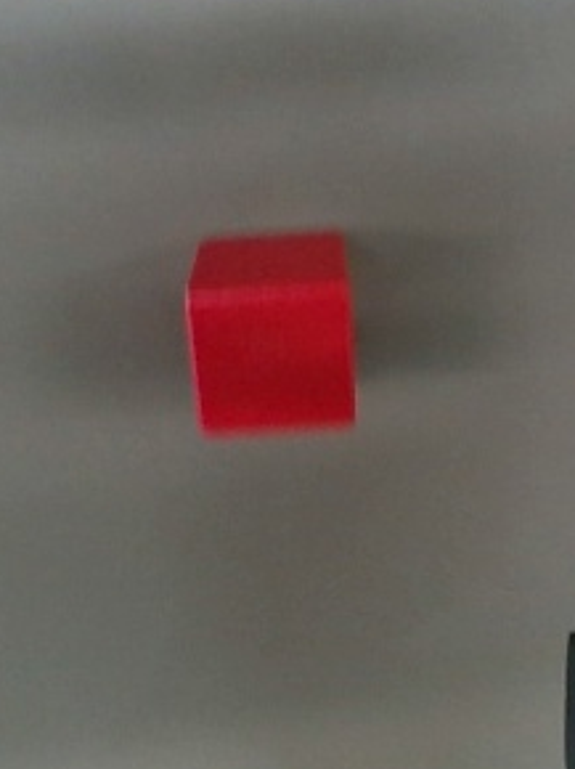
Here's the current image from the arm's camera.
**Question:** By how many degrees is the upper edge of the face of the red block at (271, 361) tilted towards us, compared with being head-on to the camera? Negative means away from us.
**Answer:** 28

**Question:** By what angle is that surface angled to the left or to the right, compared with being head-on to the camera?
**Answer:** 0 deg.

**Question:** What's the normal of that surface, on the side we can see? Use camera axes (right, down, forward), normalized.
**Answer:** (0.01, 0.49, -0.87)

